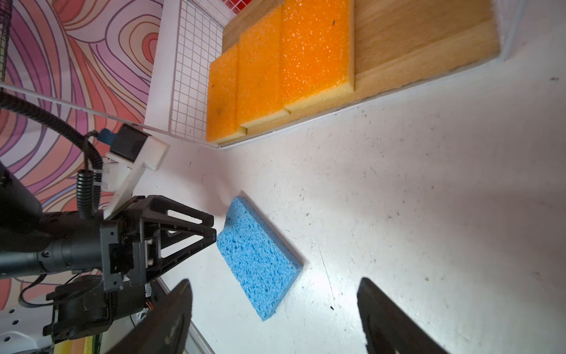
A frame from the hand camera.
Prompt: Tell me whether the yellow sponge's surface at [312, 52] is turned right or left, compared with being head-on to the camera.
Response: Left.

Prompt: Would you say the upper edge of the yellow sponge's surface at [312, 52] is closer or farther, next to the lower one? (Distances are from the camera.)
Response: Farther.

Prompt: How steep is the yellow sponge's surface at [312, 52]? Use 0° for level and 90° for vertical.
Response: 1 deg.

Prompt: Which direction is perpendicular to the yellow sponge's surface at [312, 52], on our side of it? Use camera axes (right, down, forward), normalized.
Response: (-0.62, -0.11, -0.78)

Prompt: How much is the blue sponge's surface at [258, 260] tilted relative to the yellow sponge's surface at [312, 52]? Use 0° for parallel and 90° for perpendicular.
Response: 1 deg.

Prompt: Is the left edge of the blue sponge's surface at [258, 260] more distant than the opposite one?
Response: Yes.

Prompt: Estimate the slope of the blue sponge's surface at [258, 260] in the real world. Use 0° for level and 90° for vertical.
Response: 0 deg.

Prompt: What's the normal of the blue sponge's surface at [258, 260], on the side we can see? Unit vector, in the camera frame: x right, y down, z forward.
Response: (-0.61, -0.10, -0.79)

